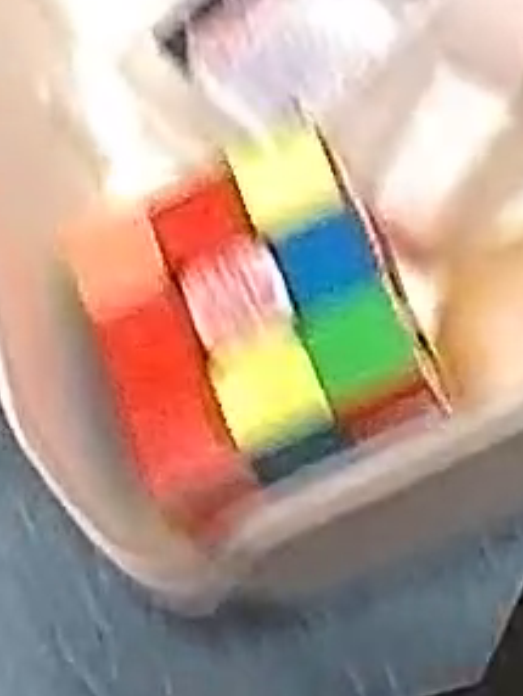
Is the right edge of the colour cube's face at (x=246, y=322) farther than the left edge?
Nope.
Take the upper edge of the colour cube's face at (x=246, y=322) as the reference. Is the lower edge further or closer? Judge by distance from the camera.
Closer.
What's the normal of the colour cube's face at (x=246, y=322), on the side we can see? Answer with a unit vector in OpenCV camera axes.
x=-0.29, y=-0.34, z=-0.90
